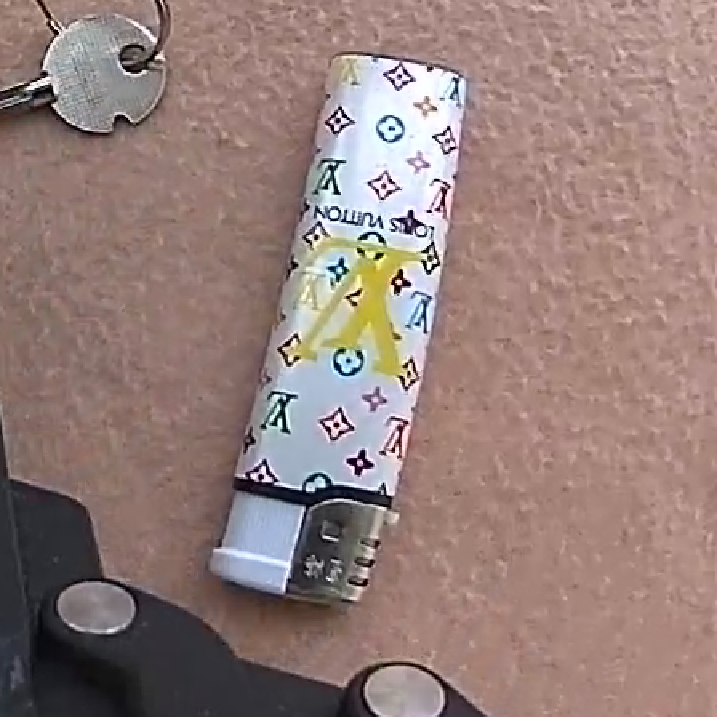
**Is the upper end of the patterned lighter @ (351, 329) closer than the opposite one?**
No

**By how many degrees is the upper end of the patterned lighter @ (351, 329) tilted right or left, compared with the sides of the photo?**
12 degrees right

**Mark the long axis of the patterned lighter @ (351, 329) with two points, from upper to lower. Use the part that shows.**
(397, 57) and (282, 596)

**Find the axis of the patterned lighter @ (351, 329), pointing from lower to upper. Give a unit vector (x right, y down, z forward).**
[0.20, -0.96, 0.17]

